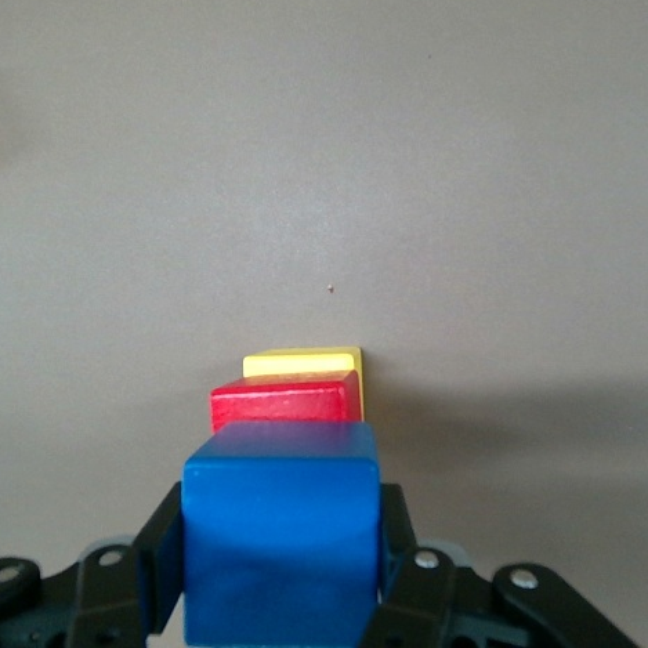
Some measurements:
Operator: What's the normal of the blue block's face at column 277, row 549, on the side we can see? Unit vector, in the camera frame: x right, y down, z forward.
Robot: x=-0.08, y=-0.01, z=-1.00
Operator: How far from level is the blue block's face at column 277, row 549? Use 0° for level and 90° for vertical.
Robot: 4 degrees
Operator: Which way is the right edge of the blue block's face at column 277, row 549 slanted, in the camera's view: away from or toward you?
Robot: Toward me
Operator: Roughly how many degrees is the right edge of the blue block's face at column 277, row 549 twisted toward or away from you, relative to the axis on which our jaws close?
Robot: Toward me by 5 degrees
